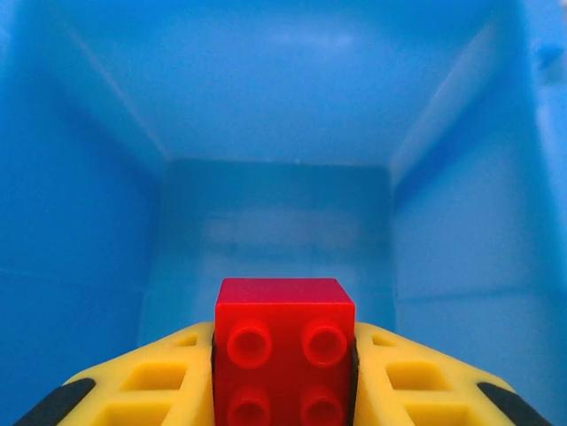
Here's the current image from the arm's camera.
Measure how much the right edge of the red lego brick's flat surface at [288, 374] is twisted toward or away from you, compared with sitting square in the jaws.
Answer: 5 deg away
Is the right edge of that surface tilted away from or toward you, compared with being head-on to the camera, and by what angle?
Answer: 5 deg away
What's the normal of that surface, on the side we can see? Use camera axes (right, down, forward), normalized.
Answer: [0.07, 0.06, -1.00]
